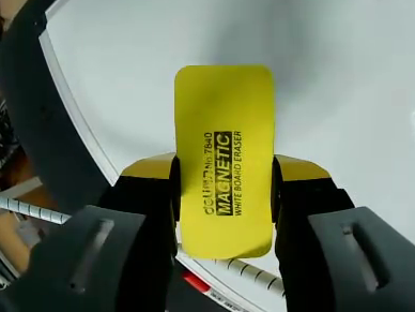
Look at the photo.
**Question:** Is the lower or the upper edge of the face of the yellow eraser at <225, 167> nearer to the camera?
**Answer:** upper

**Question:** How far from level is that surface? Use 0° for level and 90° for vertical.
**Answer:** 9 degrees

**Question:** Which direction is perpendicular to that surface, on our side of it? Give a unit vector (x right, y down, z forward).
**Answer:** (-0.11, 0.18, -0.98)

